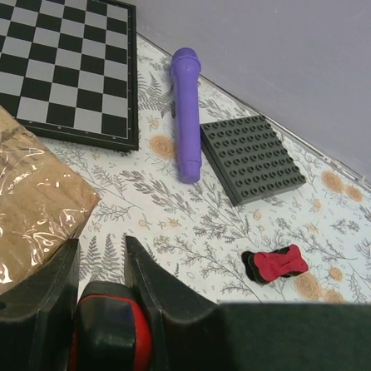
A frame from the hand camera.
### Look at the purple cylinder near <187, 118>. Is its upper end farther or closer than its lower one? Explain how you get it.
Ends: upper <183, 47>; lower <190, 183>
Axis, lower to upper (right, down, forward): [-0.04, -0.89, 0.46]
Result: Farther

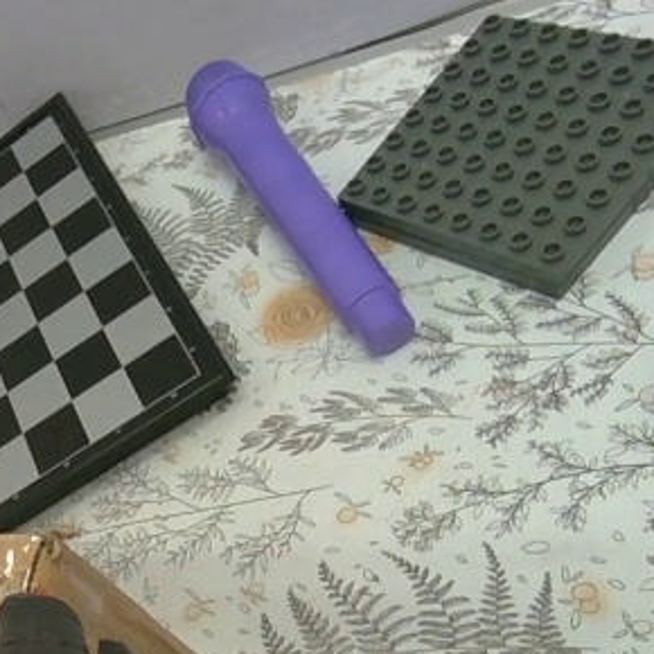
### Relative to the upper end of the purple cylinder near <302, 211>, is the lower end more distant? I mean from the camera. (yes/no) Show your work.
Ends: lower <401, 345>; upper <199, 71>
Axis, upper to lower (right, down, forward): [0.46, 0.68, -0.57]
Result: No

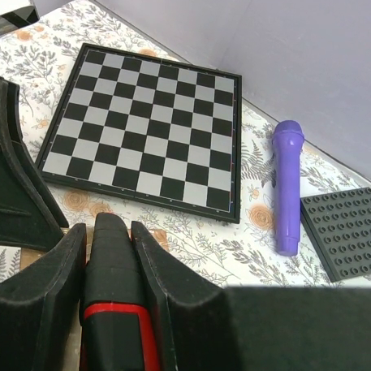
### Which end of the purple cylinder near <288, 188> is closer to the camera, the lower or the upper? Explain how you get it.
Ends: upper <289, 120>; lower <287, 255>
Axis, lower to upper (right, down, forward): [0.15, -0.87, 0.47]
Result: Lower

